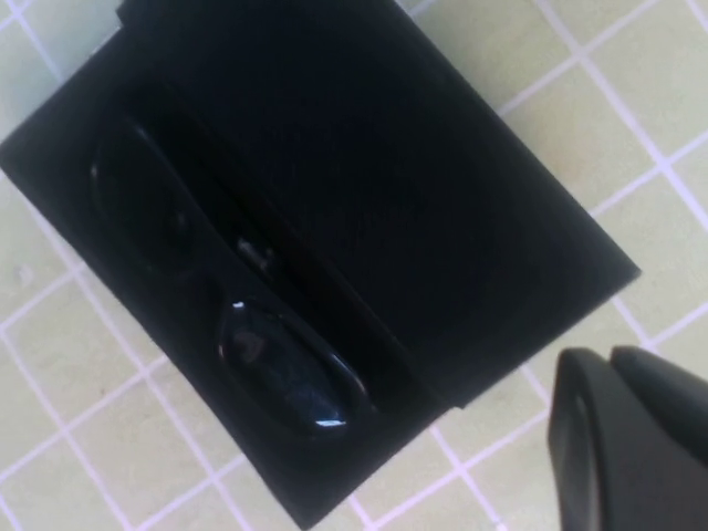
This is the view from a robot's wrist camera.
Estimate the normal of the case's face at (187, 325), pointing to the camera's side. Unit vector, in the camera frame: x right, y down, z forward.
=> x=-0.28, y=0.13, z=-0.95
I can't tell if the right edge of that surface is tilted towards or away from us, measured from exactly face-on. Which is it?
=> towards
